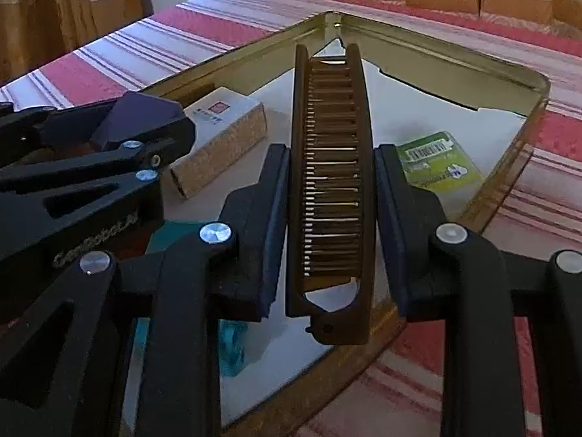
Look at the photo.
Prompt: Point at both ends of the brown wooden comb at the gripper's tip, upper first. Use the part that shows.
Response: (330, 44) and (331, 344)

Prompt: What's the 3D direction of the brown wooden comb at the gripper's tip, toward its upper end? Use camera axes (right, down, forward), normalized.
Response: (0.05, -0.94, 0.33)

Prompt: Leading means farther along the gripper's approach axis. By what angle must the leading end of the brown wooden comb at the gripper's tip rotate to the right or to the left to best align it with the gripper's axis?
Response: 0°

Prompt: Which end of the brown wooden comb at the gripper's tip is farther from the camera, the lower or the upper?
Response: The upper end

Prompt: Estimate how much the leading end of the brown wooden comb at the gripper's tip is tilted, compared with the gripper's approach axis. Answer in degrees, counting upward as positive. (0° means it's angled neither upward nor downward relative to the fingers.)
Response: 32

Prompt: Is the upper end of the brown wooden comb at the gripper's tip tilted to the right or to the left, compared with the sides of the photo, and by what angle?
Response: 0°

